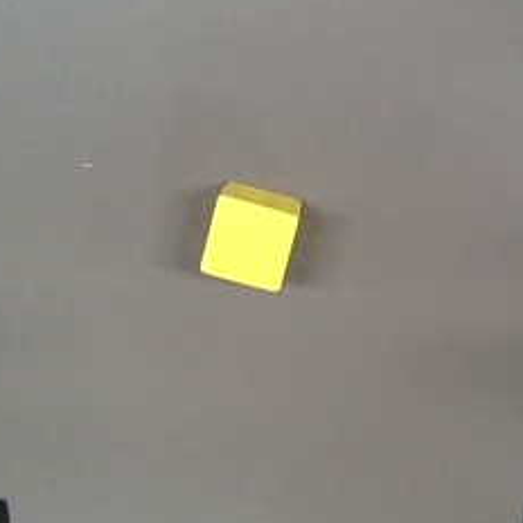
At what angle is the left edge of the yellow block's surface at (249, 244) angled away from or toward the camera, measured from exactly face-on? 7 degrees away
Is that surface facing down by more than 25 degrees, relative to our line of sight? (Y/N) N
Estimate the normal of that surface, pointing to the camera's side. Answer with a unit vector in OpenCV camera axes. (-0.11, 0.25, -0.96)
